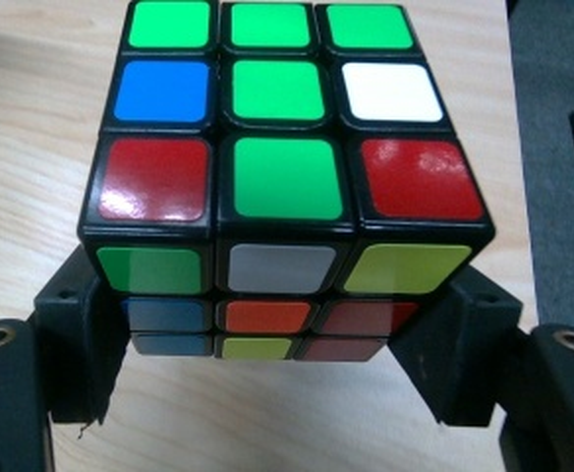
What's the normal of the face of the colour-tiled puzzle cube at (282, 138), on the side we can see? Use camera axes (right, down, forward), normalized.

[0.13, -0.50, -0.86]

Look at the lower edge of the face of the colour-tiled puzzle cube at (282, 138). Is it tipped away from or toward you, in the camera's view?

Toward

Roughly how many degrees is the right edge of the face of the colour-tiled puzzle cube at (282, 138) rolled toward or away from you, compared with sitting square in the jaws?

2 degrees toward

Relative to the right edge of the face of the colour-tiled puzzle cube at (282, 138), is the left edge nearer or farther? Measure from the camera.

Nearer

